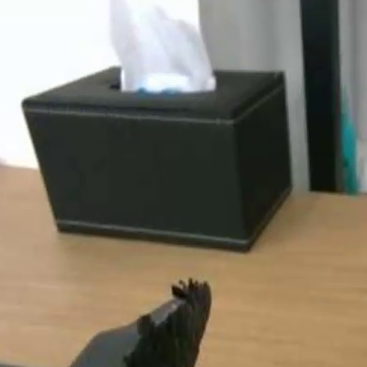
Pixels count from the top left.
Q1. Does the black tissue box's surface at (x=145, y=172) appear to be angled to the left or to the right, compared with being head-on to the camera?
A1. Left

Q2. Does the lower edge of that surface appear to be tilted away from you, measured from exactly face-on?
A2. Yes

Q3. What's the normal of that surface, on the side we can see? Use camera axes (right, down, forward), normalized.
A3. [-0.51, 0.38, -0.77]

